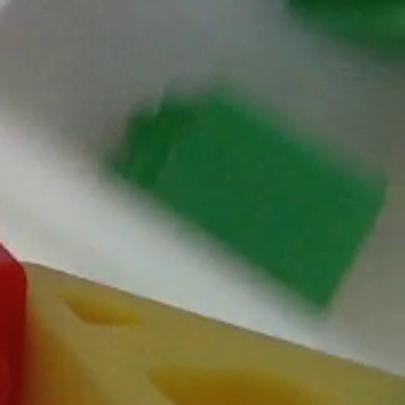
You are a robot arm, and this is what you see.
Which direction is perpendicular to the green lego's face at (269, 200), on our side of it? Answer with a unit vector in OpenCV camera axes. [0.42, -0.13, -0.90]
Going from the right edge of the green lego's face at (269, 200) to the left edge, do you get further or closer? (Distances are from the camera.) Closer
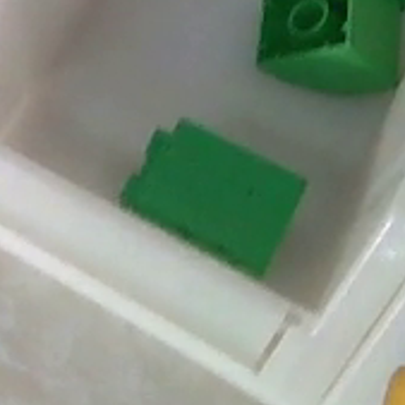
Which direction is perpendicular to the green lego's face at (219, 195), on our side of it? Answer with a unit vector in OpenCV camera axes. [0.16, -0.31, -0.94]
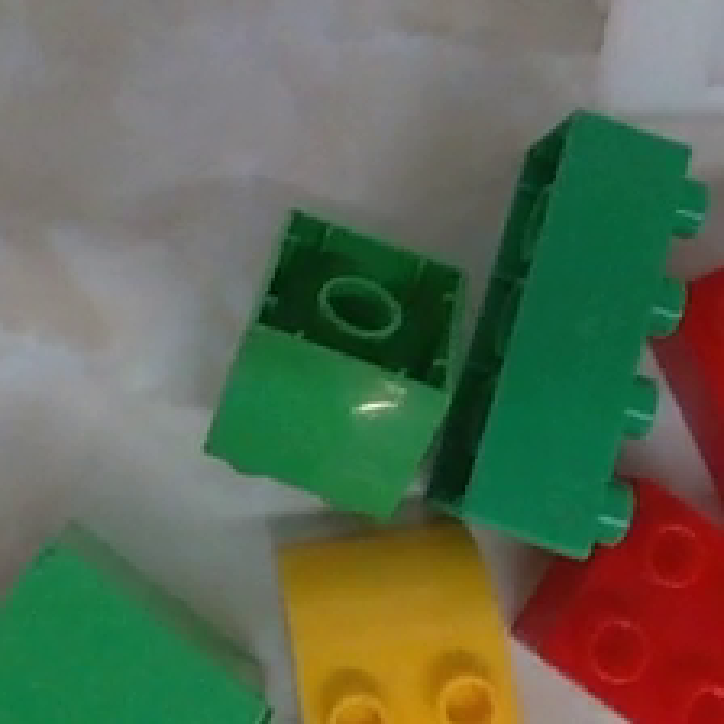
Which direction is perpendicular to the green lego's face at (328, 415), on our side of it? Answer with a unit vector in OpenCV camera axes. [-0.15, 0.62, -0.77]
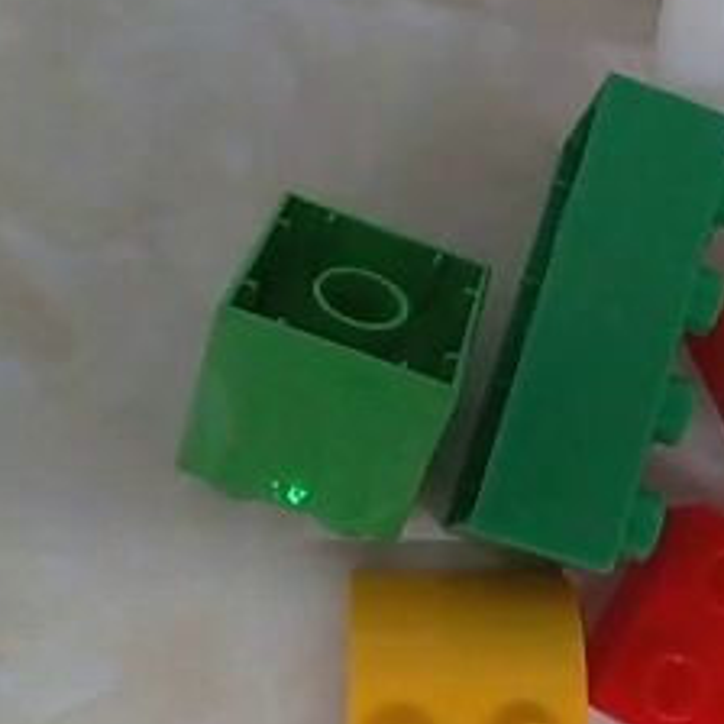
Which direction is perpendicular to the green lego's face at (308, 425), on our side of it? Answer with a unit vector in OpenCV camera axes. [-0.19, 0.52, -0.84]
